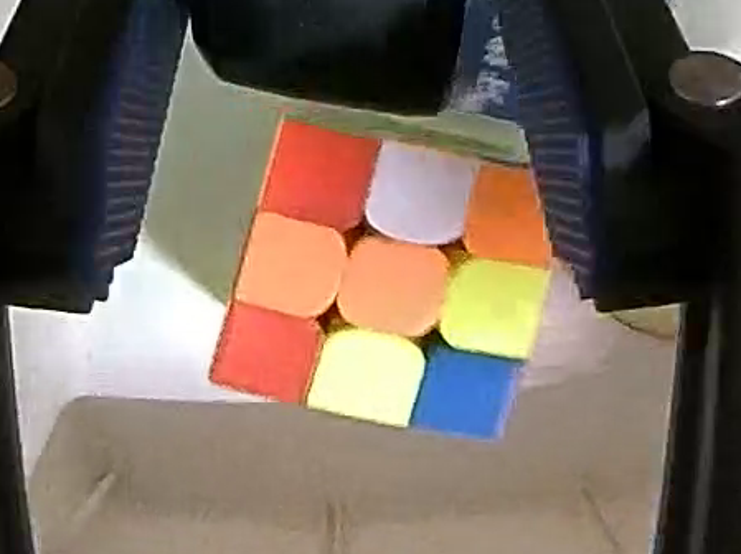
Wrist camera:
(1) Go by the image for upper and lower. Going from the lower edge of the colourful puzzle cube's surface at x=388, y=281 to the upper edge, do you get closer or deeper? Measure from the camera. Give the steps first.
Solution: Normal (right, down, forward): (0.03, 0.20, -0.98)
Result: Closer
